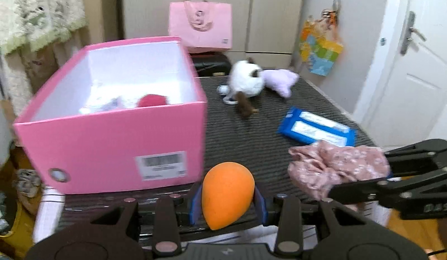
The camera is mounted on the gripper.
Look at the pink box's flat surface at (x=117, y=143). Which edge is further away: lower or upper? lower
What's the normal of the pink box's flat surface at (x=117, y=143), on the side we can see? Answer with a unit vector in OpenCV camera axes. (0.26, 0.61, -0.75)
